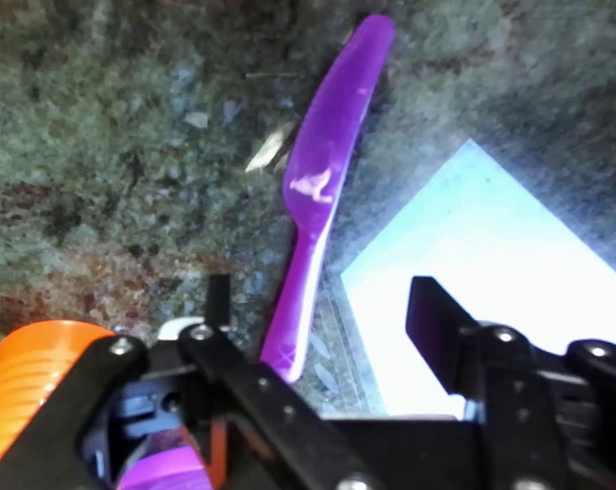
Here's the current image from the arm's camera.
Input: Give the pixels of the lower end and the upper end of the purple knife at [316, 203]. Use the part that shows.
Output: [279, 380] and [356, 11]
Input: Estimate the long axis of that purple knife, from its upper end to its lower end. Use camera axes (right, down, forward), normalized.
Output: [-0.16, 0.81, 0.57]
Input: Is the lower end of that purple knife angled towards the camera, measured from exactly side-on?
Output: no
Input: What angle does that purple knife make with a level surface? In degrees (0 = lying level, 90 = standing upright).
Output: 0 deg
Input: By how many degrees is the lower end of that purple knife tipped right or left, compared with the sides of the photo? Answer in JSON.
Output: {"direction": "left", "degrees": 12}
